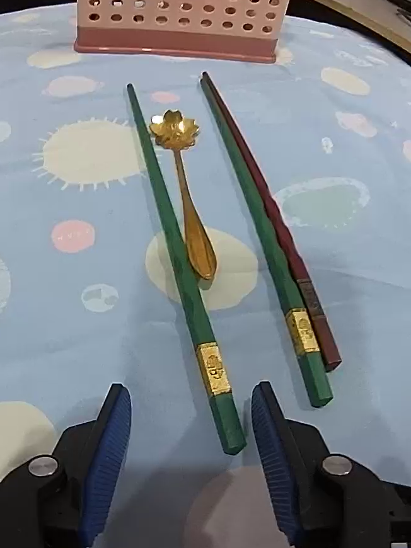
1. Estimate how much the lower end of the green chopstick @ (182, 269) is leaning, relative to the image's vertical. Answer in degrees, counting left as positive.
-16
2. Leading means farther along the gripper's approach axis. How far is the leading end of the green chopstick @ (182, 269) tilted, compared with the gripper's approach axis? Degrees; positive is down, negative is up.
-41
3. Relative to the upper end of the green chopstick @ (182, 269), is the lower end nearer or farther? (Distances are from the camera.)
nearer
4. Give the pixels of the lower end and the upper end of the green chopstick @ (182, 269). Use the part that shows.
(236, 454) and (129, 84)
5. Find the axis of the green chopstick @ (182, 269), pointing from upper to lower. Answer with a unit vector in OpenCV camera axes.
(0.26, 0.78, -0.56)
